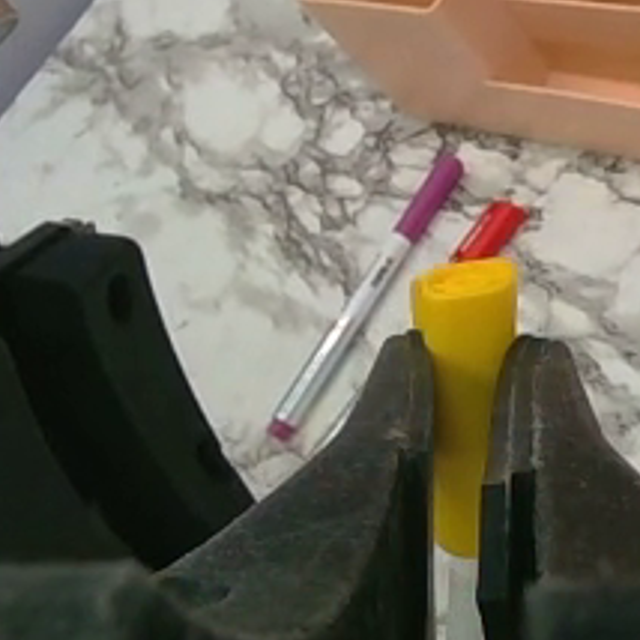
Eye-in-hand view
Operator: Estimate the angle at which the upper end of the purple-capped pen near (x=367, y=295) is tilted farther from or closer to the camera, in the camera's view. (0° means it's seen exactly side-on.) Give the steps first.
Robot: Ends: upper (x=456, y=156); lower (x=274, y=438)
Axis, lower to upper (right, down, forward): [0.54, -0.84, 0.09]
Result: 7 deg farther
